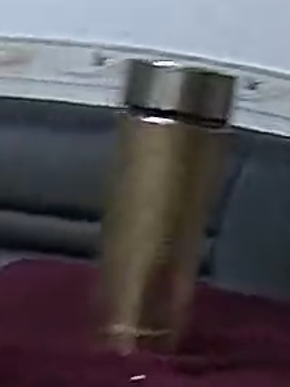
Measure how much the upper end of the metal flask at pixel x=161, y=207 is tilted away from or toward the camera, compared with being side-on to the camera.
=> 9 deg toward.
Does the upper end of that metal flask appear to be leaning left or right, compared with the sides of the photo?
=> Right.
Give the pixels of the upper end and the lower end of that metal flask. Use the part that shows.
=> x=182, y=63 and x=141, y=353
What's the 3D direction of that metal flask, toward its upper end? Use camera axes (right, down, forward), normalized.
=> [0.13, -0.98, -0.14]
